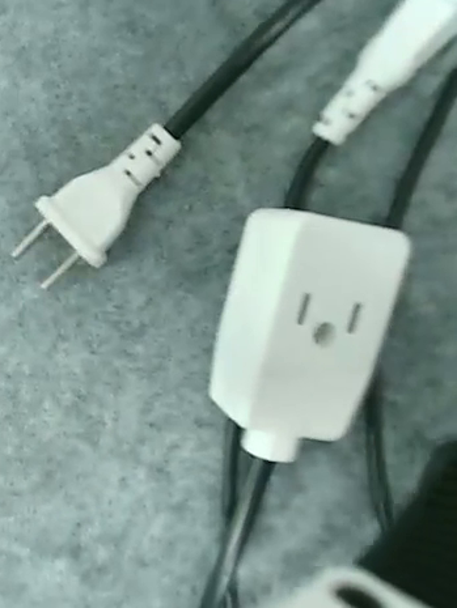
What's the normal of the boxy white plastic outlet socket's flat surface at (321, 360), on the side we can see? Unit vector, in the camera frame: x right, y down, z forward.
x=0.30, y=0.25, z=-0.92
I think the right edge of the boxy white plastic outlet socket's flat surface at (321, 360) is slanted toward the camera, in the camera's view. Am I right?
nope
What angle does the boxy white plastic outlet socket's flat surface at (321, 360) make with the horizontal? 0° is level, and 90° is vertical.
23 deg
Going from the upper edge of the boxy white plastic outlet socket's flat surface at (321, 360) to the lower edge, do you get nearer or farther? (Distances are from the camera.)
farther
